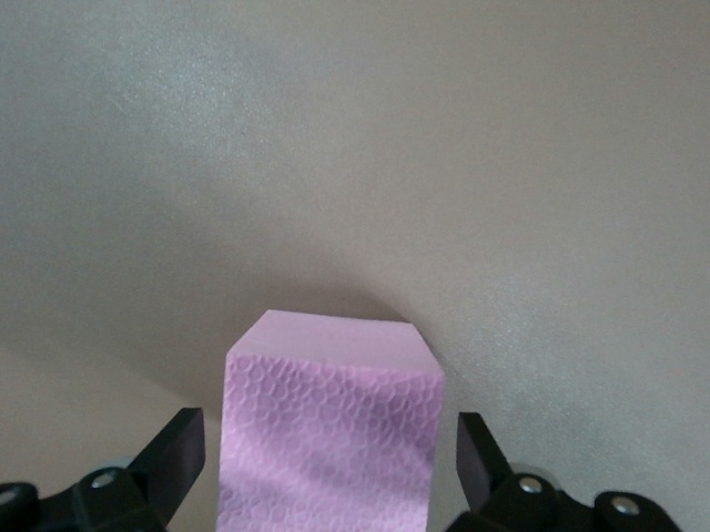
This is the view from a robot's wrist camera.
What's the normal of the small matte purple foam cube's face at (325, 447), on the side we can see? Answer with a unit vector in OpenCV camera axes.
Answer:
[0.05, 0.04, -1.00]
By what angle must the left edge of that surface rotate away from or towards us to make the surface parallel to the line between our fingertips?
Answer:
turn it away from us by 4°
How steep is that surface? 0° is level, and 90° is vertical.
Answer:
3°
